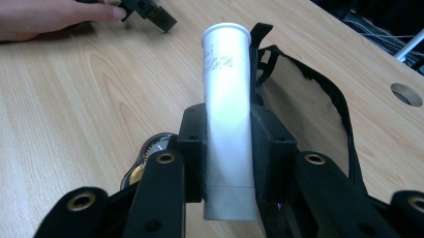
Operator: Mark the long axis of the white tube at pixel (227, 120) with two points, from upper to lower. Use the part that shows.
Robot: (222, 23) and (232, 220)
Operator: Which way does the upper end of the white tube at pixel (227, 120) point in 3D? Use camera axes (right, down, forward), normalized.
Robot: [-0.02, -0.96, 0.29]
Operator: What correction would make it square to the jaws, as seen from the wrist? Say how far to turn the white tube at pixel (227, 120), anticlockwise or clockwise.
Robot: turn it clockwise by 1°
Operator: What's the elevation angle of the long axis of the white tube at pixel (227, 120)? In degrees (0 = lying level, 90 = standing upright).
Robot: 18°
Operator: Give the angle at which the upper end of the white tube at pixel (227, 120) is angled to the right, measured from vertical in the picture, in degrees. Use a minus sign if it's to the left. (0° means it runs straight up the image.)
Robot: -3
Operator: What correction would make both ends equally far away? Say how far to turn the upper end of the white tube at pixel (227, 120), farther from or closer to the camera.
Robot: turn it closer to the camera by 19°
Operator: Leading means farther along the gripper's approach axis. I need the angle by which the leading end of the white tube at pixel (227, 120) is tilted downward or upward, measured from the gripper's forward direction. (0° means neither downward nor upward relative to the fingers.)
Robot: up by 54°
